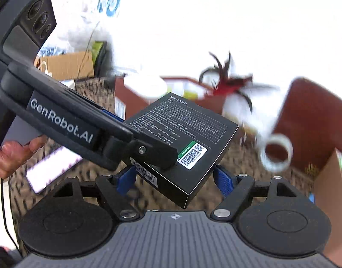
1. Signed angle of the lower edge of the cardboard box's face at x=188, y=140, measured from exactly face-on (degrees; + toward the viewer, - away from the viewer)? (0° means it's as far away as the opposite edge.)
39
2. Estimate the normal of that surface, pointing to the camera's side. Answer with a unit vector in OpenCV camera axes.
(0.03, -0.65, -0.76)
